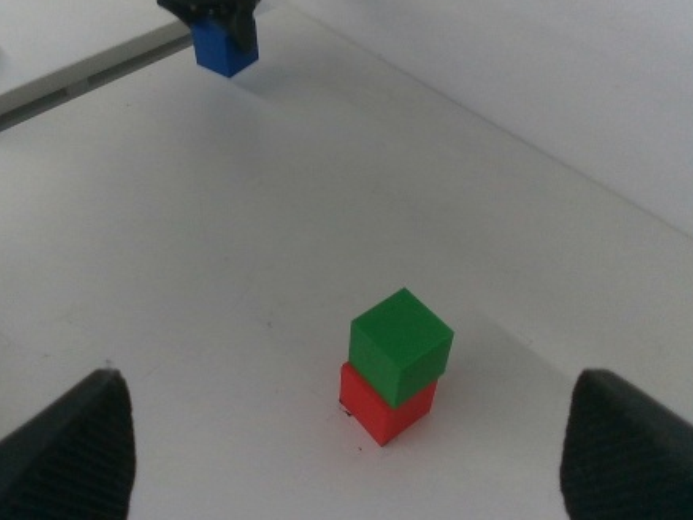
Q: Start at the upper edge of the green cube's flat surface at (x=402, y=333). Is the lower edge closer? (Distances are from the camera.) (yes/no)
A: yes
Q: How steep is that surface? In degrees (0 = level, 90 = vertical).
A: 1°
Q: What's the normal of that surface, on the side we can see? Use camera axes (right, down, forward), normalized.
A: x=0.05, y=-0.60, z=-0.80
